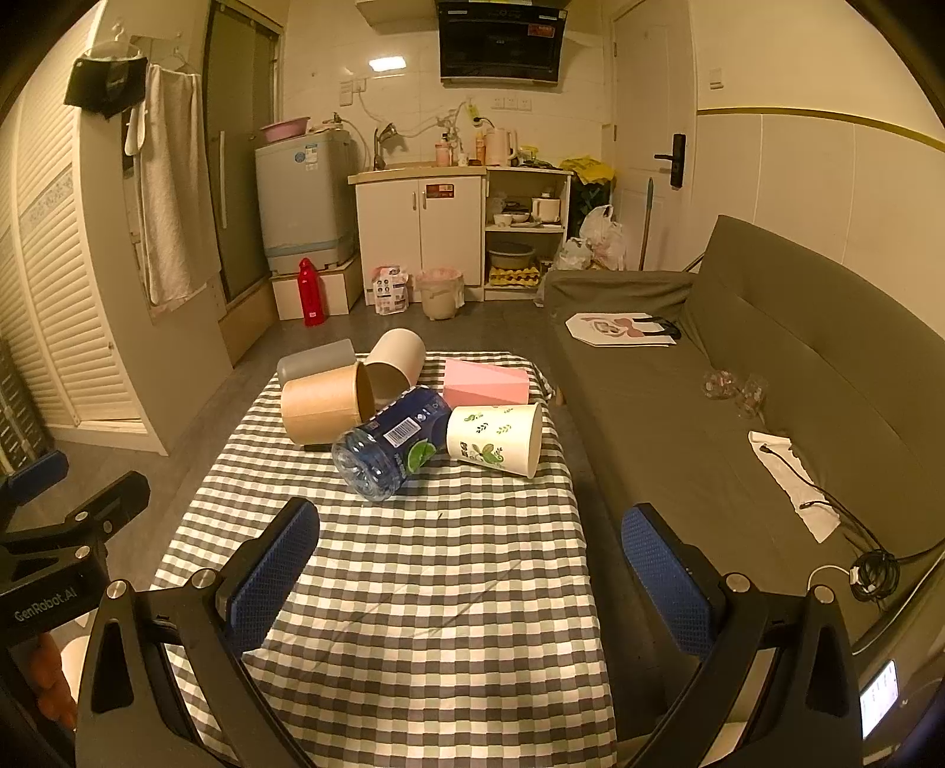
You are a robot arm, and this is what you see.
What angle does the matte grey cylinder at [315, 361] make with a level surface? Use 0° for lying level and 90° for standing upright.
2 degrees
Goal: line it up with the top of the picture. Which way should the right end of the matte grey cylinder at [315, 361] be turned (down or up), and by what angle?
turn it down by 16 degrees
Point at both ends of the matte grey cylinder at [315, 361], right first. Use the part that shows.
[354, 350] and [276, 372]
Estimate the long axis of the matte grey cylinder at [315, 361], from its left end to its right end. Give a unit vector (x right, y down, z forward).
(0.91, -0.26, 0.31)
